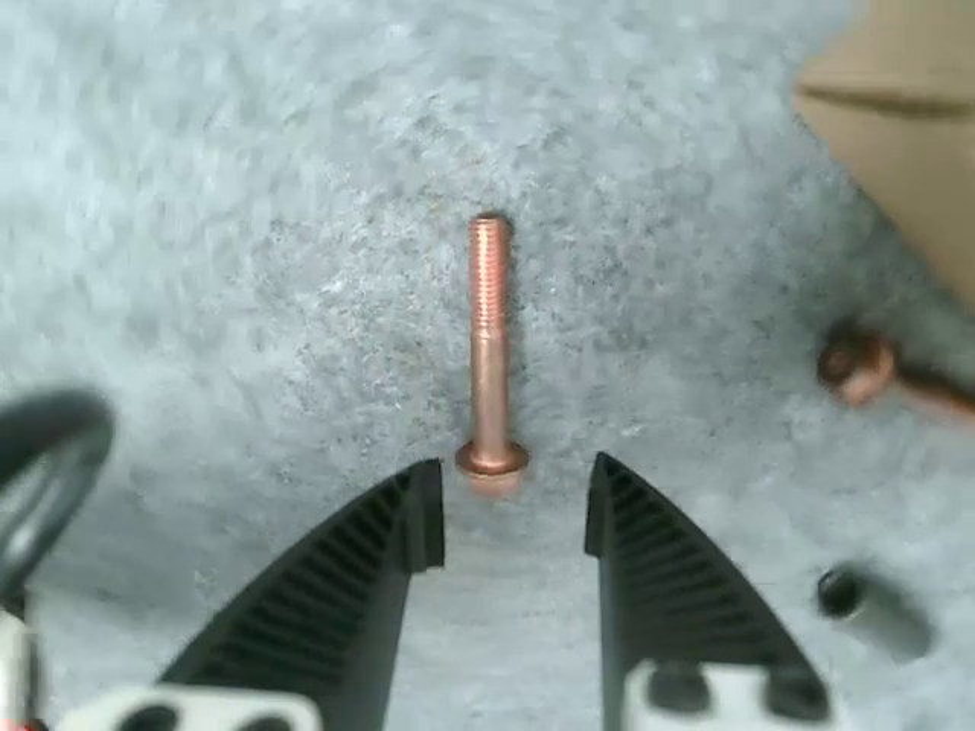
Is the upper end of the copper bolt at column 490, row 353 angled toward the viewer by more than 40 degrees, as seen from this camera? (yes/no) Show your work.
Ends: upper column 489, row 212; lower column 491, row 494
Axis, lower to upper (right, down, forward): x=-0.01, y=-0.92, z=-0.39
Result: no
